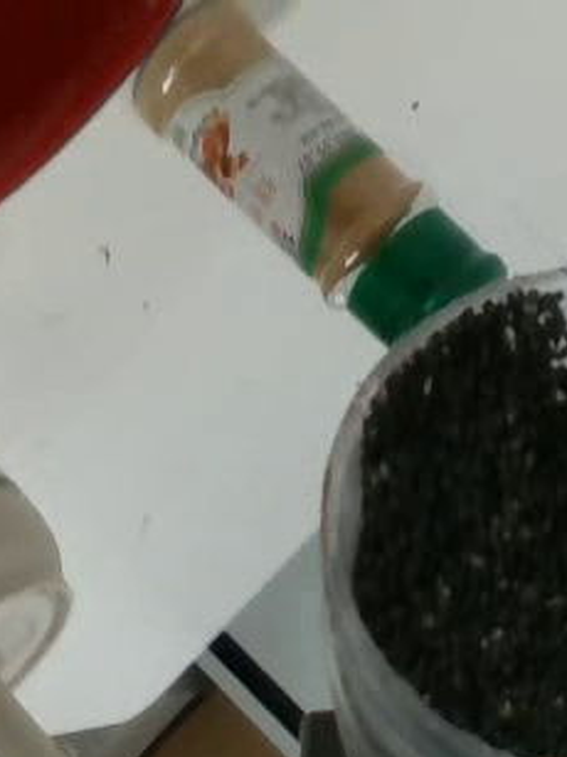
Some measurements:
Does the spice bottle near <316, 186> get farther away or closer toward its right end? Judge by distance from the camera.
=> closer
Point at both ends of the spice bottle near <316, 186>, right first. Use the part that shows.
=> <462, 323> and <161, 40>
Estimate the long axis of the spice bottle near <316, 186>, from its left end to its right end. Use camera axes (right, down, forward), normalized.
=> [0.68, 0.66, -0.31]
